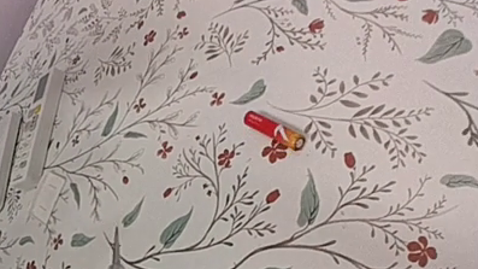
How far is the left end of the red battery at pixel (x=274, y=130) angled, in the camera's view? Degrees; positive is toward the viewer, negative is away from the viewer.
-37
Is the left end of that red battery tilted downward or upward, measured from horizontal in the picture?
Up
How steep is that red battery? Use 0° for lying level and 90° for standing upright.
1°
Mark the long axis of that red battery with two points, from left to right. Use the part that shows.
(x=245, y=115) and (x=303, y=146)
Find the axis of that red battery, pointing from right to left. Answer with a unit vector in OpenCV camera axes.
x=-0.66, y=-0.36, z=0.66
